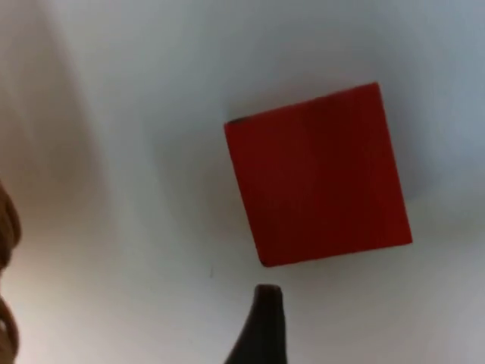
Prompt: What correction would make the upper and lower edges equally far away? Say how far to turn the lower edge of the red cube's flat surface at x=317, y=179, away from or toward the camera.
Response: Turn it toward the camera by 9 degrees

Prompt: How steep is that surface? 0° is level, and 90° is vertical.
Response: 1 degree

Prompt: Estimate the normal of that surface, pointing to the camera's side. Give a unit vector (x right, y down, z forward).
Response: (-0.24, 0.16, -0.96)

